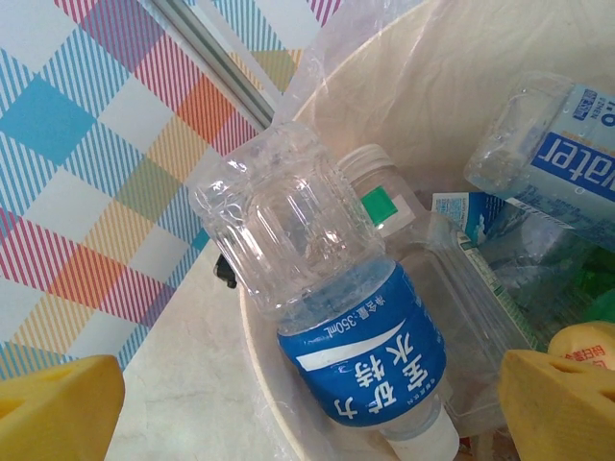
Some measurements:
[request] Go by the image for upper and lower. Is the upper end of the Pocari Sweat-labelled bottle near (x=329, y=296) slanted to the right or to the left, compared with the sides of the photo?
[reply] Left
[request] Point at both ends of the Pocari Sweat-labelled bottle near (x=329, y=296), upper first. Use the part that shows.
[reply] (x=226, y=155) and (x=450, y=460)
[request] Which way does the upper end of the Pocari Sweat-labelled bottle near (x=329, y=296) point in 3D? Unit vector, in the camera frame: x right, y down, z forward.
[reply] [-0.59, -0.79, 0.18]
